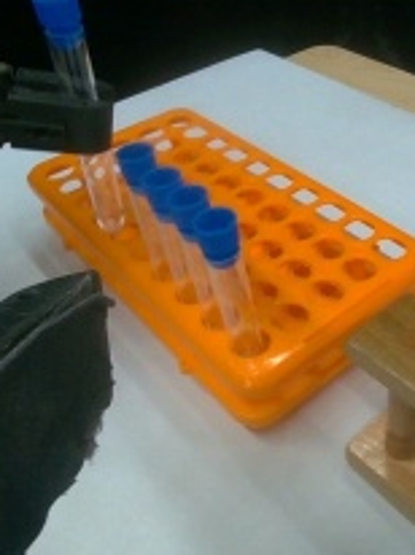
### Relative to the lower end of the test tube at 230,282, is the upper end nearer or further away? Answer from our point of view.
nearer

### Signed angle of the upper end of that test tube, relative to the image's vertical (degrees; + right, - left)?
-15

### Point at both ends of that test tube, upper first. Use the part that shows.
210,208 and 250,357

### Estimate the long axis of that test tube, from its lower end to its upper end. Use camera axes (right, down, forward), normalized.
(-0.21, -0.71, -0.67)

